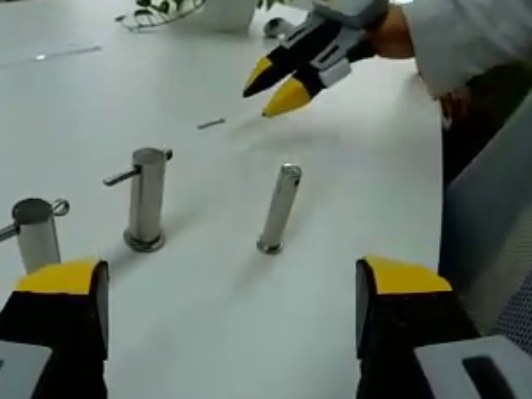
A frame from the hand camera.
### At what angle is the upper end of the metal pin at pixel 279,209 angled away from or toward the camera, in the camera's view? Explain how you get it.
Ends: upper 292,164; lower 266,253
Axis, lower to upper (right, down, forward): (0.20, -0.81, -0.55)
Result: toward by 35°

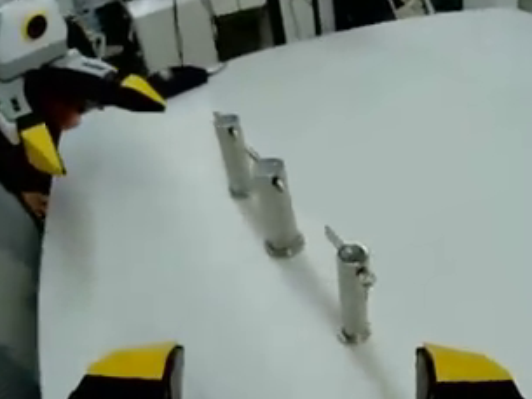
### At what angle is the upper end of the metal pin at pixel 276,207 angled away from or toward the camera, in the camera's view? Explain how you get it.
Ends: upper 266,157; lower 286,257
Axis, lower to upper (right, down, forward): (-0.17, -0.77, -0.62)
Result: toward by 41°

